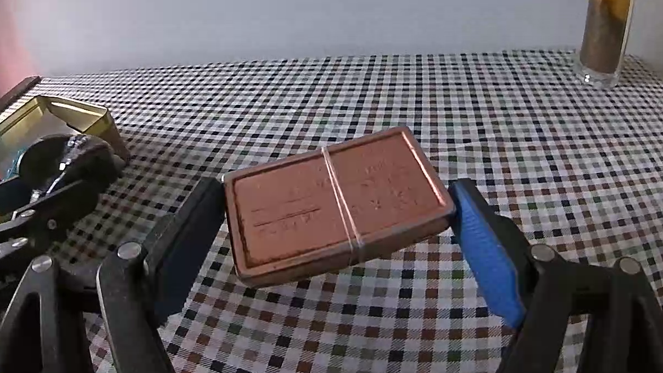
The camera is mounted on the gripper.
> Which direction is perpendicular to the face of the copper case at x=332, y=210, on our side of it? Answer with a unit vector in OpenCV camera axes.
[-0.07, -0.52, -0.85]
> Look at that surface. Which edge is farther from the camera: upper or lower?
The upper edge.
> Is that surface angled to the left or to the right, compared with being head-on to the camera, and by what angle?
To the left by 5 degrees.
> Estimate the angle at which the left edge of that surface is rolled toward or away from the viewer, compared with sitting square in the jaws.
Away from the viewer by 4 degrees.
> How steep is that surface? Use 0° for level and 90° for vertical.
13 degrees.
